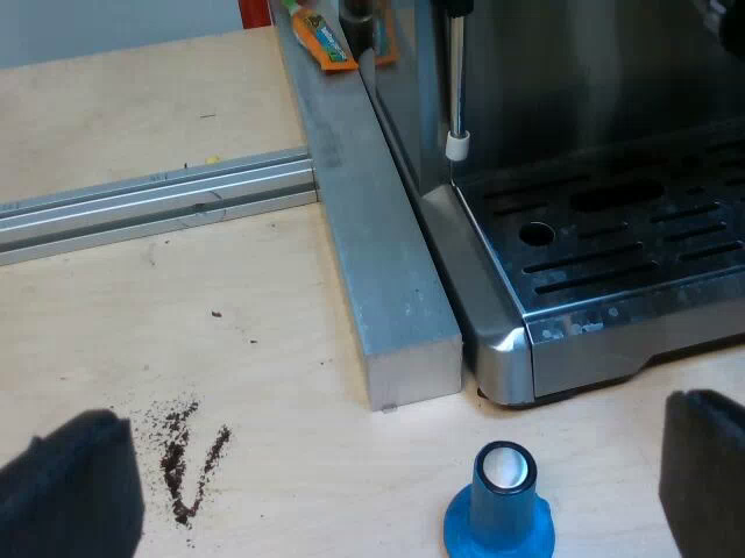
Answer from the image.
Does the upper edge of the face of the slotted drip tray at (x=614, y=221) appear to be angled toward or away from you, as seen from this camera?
Away from me.
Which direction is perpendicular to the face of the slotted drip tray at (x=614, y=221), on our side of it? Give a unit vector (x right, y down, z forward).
(-0.07, -0.69, -0.72)
